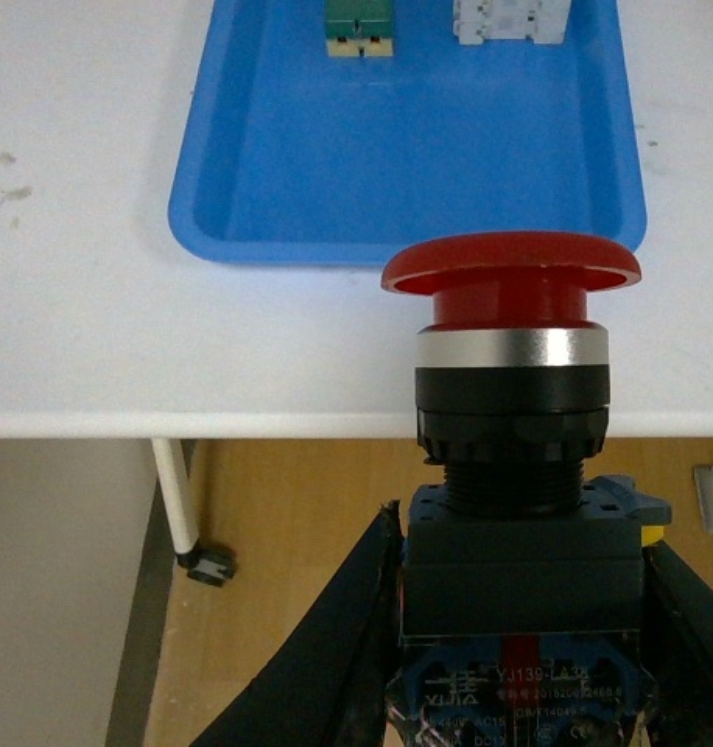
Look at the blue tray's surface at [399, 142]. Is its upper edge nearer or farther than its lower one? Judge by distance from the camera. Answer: farther
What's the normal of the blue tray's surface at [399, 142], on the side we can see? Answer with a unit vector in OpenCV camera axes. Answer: [-0.11, -0.39, -0.92]
